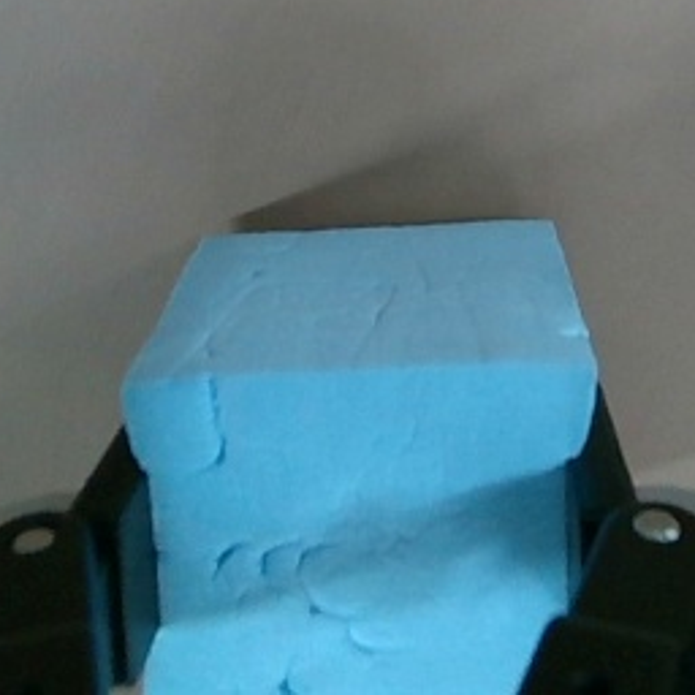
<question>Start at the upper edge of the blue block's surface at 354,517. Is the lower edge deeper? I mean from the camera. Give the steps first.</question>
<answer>Normal (right, down, forward): x=-0.02, y=0.36, z=-0.93
Result: yes</answer>
